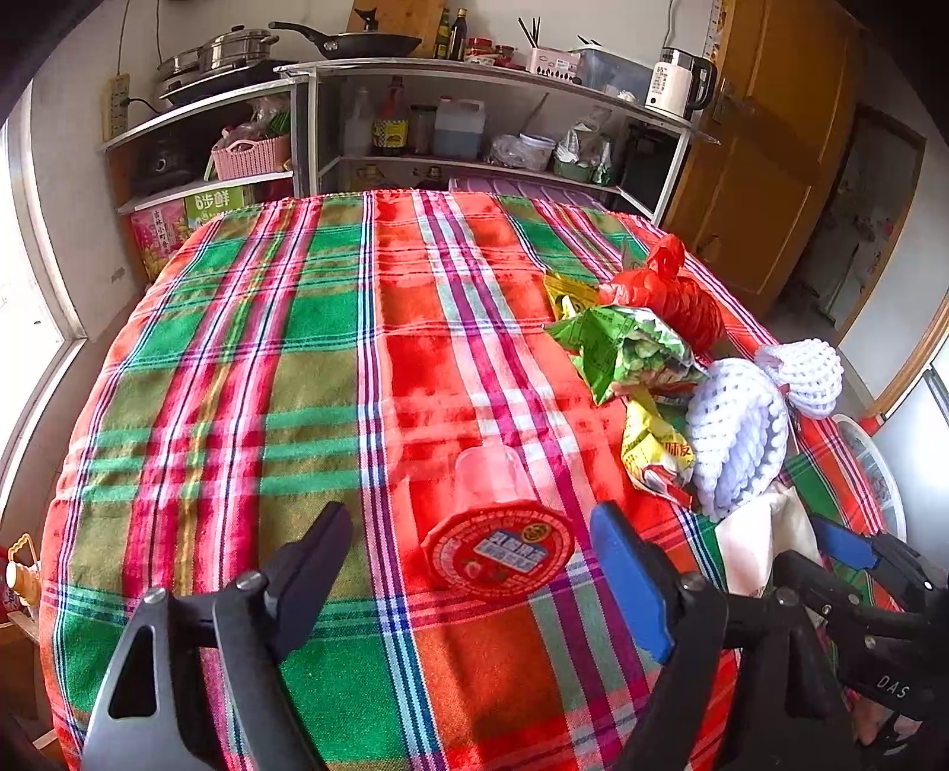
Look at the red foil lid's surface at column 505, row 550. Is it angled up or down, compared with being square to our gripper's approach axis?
Down
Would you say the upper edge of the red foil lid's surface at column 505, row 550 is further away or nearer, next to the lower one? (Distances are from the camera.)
Nearer
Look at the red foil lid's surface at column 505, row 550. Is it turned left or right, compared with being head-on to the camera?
Right
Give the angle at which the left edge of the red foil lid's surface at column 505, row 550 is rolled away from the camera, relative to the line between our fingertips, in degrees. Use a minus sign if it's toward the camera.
-5
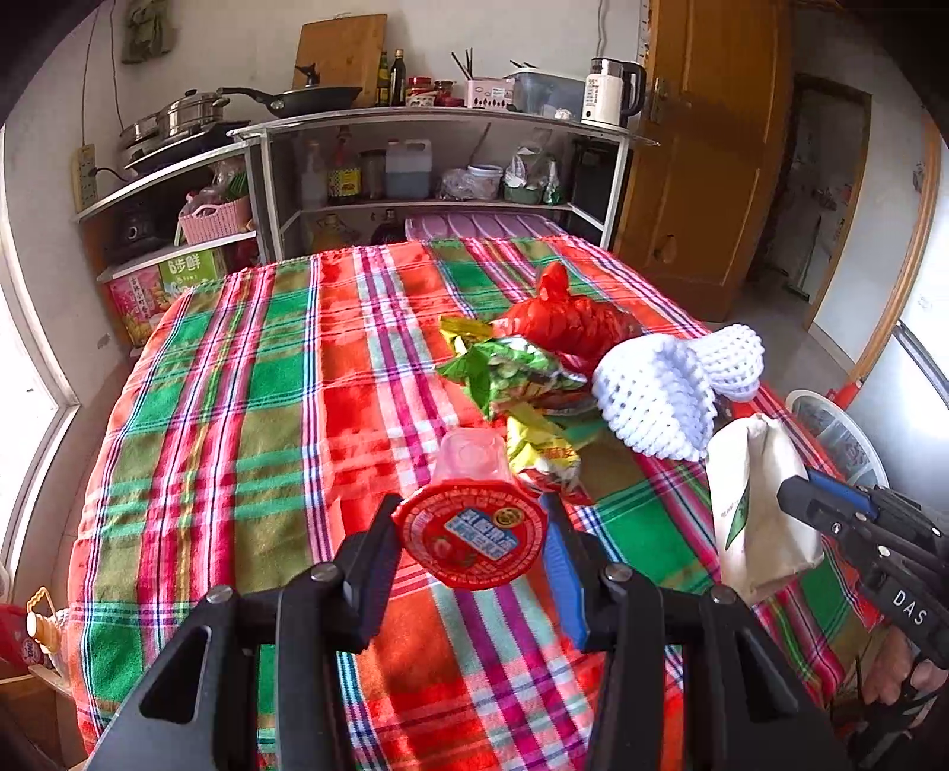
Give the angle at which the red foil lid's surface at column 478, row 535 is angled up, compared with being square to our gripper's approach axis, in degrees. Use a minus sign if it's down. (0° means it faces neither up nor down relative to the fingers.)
-5
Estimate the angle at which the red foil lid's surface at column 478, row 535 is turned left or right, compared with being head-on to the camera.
5 deg right
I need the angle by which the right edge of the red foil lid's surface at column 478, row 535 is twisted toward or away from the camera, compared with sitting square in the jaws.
2 deg away from the camera
